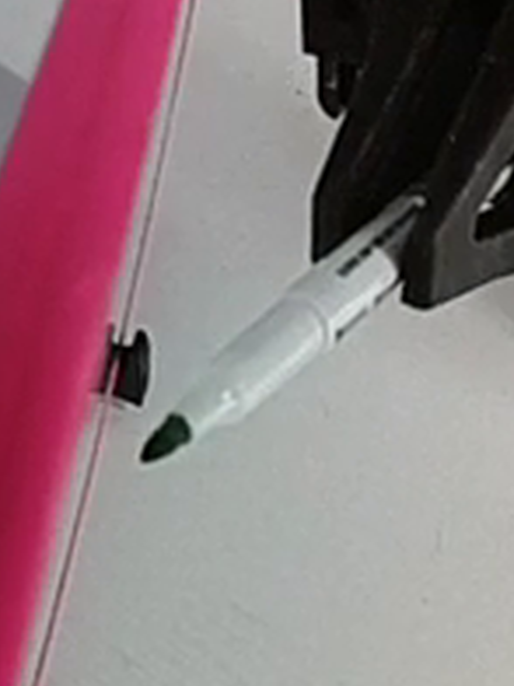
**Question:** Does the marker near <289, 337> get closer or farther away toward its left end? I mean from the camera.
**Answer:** closer

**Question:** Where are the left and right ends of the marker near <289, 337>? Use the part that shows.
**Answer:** <147, 463> and <427, 208>

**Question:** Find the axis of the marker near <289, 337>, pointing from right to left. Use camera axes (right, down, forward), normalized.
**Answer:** (-0.55, 0.48, -0.69)

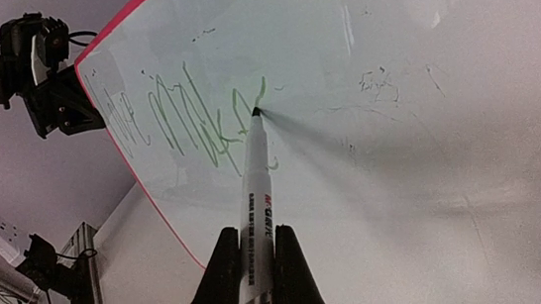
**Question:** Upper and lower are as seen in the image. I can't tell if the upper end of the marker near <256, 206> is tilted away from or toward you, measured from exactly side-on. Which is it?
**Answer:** away

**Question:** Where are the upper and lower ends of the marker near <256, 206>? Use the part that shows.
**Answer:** <255, 108> and <257, 303>

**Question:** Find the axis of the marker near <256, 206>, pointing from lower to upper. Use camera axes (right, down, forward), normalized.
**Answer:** (-0.04, -0.62, 0.78)

